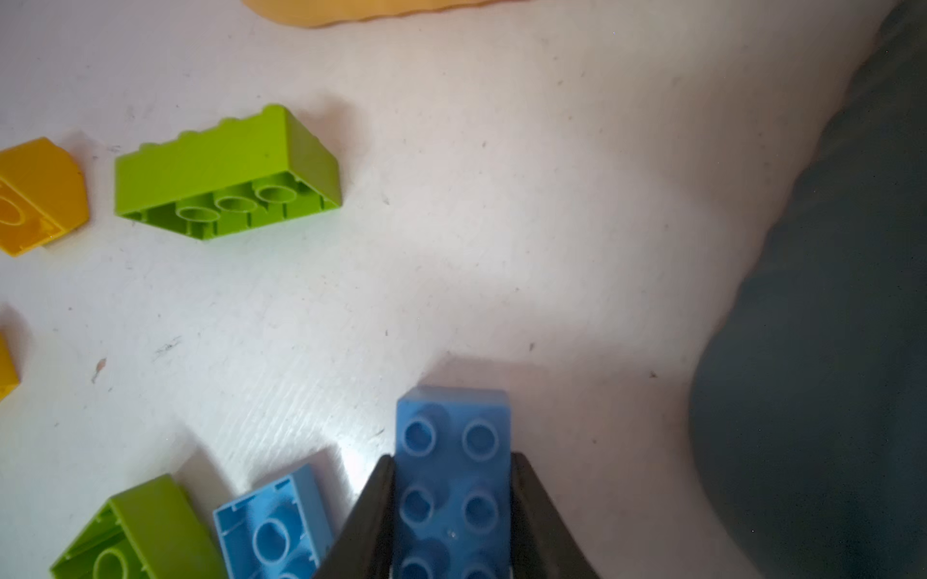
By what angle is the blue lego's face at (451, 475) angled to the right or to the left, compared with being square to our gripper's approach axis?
to the left by 7°
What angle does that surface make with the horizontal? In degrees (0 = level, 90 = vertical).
6°
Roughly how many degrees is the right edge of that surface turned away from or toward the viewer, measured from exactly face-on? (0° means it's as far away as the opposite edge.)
toward the viewer by 5°
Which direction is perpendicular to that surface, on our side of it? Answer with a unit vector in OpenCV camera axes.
[-0.04, -0.13, -0.99]
